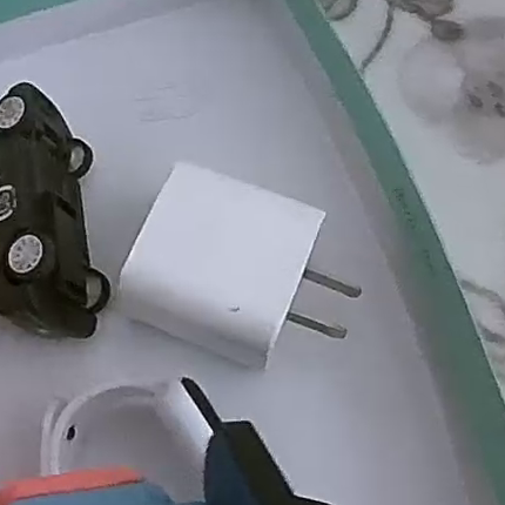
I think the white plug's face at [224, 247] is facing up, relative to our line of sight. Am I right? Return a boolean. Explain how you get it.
Normal (right, down, forward): [0.06, -0.42, -0.91]
Result: True
